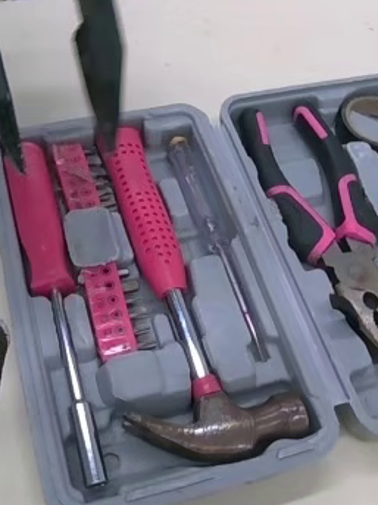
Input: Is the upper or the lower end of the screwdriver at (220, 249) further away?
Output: The upper end
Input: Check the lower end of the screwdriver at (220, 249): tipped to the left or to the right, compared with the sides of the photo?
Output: To the right
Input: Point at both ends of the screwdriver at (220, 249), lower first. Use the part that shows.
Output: (267, 359) and (172, 138)
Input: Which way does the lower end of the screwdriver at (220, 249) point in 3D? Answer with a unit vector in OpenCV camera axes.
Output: x=0.31, y=0.79, z=-0.53
